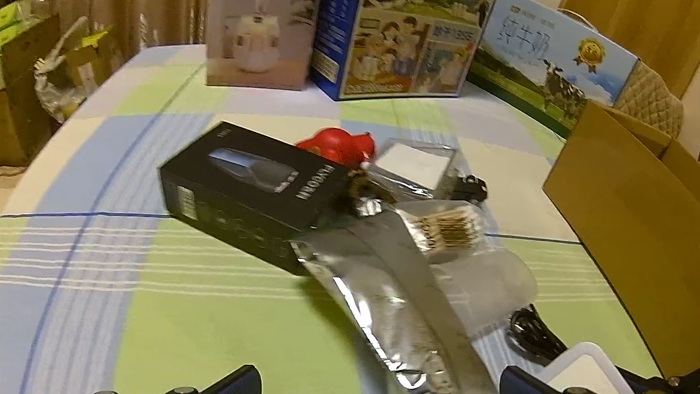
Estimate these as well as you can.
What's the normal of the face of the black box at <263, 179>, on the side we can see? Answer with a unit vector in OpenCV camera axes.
(0.17, -0.73, -0.66)
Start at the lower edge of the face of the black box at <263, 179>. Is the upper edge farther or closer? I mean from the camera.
Farther.
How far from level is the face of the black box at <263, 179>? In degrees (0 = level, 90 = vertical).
2°.
